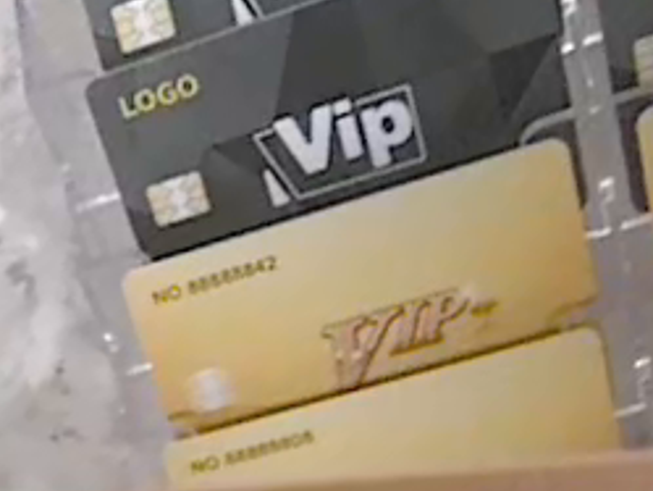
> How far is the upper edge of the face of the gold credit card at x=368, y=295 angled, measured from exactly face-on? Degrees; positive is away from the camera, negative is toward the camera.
-23
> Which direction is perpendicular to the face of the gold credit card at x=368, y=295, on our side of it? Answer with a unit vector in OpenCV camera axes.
x=0.00, y=0.37, z=-0.93
